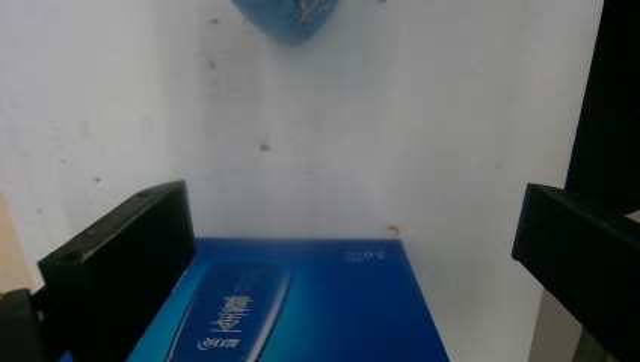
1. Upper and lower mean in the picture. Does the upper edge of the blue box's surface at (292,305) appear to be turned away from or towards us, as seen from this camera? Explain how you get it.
Normal (right, down, forward): x=-0.01, y=-0.95, z=-0.30
Result: away from us
